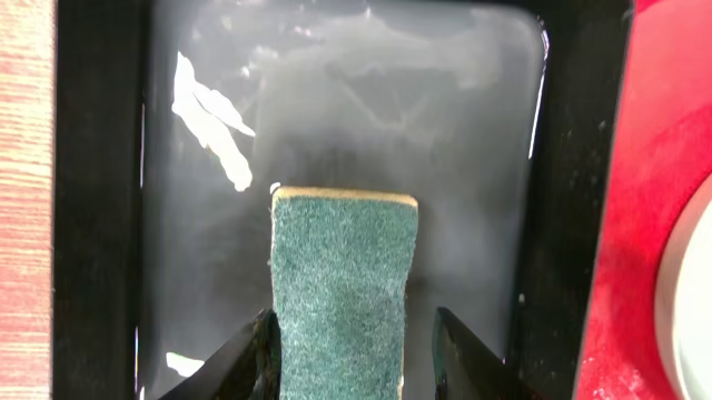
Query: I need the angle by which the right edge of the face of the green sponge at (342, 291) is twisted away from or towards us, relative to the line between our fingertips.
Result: away from us by 2 deg
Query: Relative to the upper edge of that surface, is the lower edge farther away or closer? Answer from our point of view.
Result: farther away
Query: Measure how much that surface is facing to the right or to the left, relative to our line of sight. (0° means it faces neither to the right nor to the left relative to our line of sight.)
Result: 0 deg
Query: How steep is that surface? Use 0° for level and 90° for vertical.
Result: 3 deg
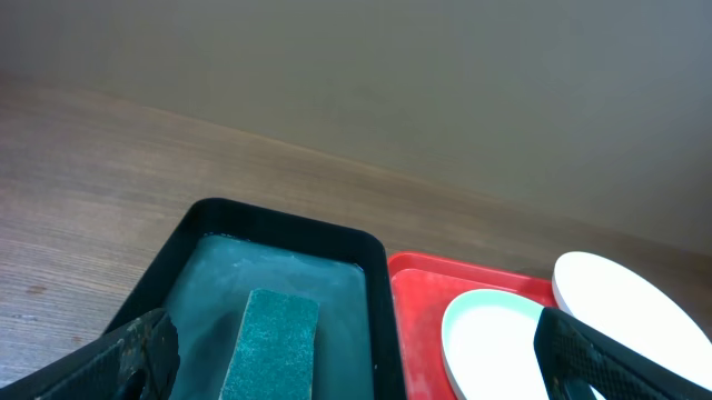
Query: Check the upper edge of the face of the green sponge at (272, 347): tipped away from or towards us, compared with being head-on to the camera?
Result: away from us
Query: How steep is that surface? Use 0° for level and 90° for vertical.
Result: 2 deg
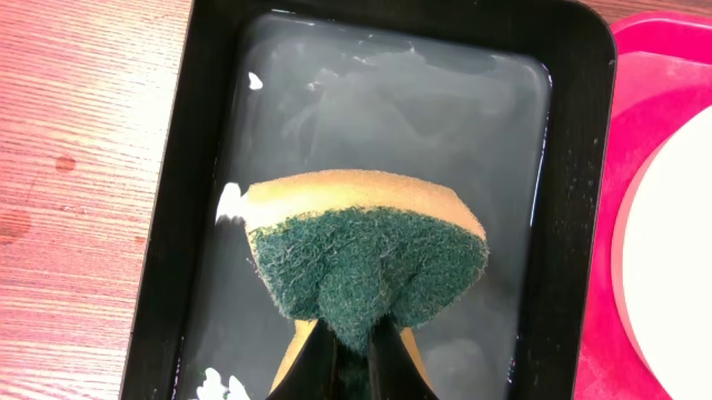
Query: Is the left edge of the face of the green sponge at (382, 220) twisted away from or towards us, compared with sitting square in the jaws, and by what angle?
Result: towards us by 6 deg
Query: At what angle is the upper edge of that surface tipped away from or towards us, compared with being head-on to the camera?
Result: towards us by 28 deg
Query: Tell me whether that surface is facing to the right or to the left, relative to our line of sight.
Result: to the right
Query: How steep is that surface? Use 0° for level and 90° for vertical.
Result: 28 deg
